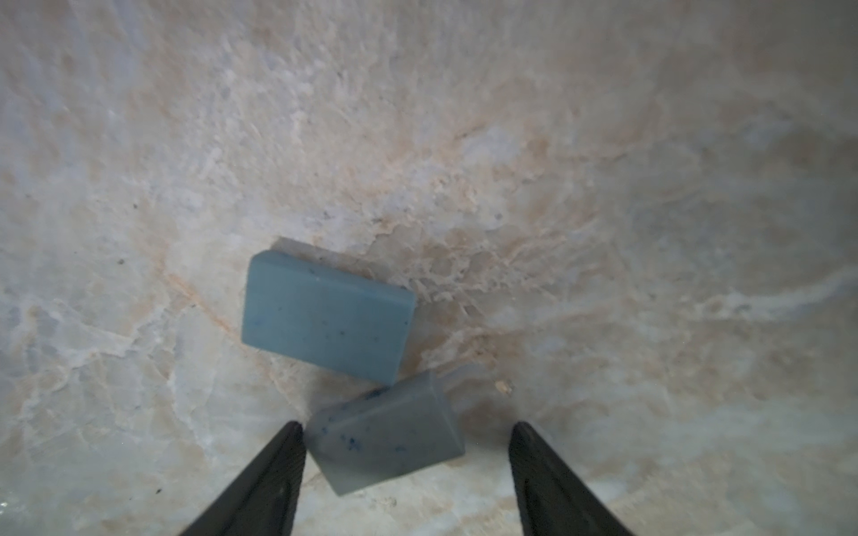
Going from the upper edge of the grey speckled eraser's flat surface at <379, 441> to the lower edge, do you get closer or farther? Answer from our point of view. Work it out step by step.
Normal (right, down, forward): (0.01, 0.25, -0.97)
Result: farther
